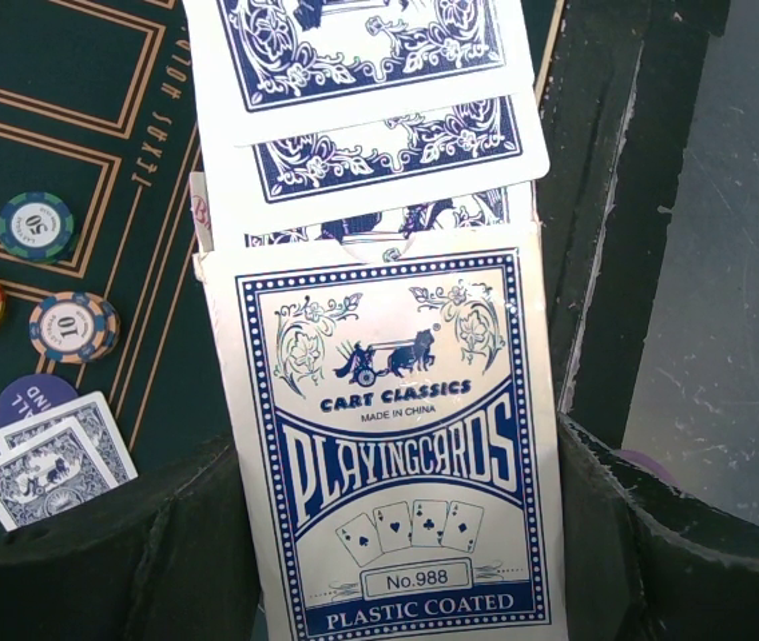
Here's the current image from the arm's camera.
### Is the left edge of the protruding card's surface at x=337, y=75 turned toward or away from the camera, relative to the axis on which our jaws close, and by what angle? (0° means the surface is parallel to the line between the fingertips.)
Toward by 7 degrees.

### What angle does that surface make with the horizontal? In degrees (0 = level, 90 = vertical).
5 degrees.

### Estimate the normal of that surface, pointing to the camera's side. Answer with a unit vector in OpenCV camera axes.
x=0.03, y=0.01, z=-1.00

